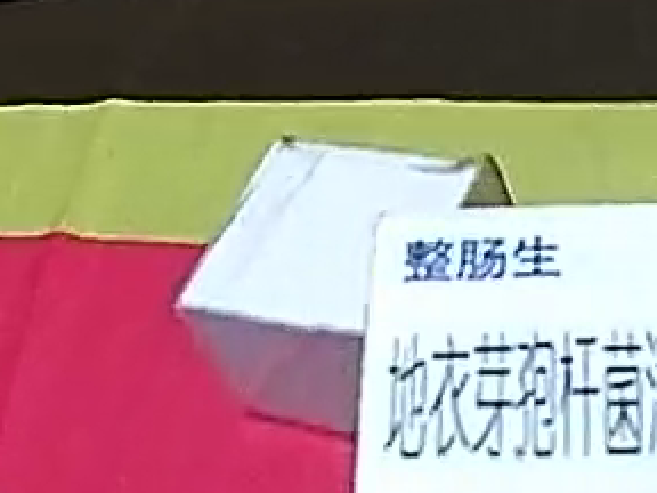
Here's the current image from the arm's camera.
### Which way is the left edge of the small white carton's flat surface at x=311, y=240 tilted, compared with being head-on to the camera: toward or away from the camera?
Away

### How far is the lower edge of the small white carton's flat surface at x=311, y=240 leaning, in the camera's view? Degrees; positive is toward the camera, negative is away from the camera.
42

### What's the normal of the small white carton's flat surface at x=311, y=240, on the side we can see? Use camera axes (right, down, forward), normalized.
x=-0.36, y=-0.62, z=-0.70

